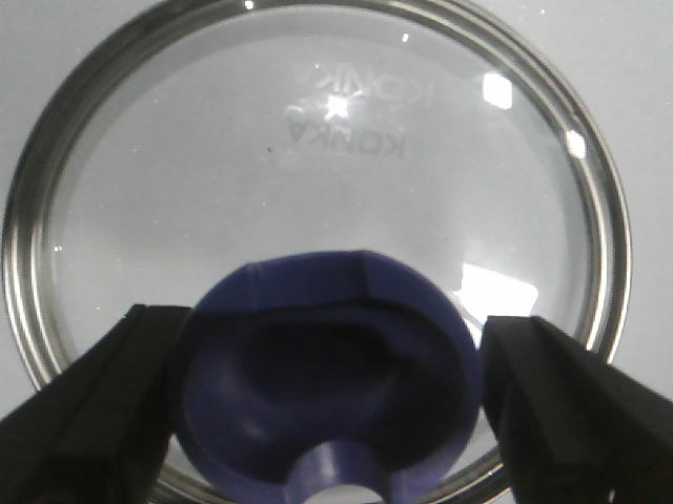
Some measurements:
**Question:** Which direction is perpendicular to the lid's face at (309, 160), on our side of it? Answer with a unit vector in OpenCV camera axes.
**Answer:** x=0.03, y=0.28, z=-0.96

